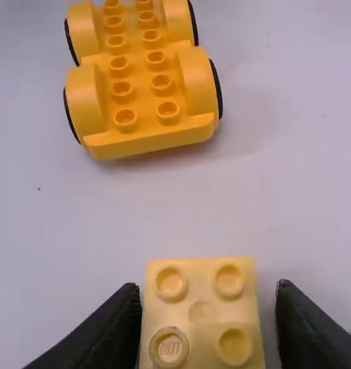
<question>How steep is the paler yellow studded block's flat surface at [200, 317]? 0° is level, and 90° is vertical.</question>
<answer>0 degrees</answer>
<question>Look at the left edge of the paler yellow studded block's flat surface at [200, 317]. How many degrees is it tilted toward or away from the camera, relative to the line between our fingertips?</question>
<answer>away by 1 degree</answer>
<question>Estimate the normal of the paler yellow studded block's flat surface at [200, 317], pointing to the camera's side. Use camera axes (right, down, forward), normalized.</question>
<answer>[-0.11, -0.51, -0.85]</answer>
